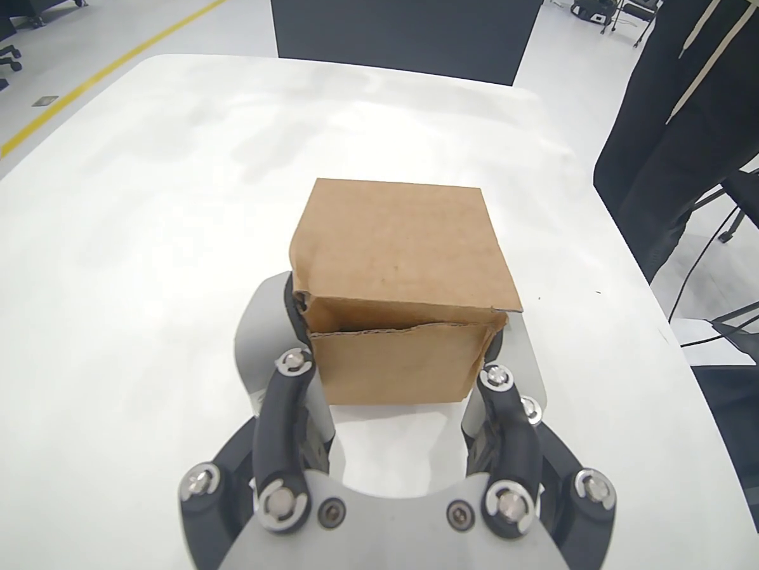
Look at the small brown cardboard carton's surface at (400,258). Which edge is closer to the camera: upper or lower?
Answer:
the lower edge
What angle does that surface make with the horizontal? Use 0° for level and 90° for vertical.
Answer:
7 degrees
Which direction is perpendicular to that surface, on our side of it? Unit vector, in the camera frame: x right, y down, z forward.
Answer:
[0.02, -0.69, -0.72]
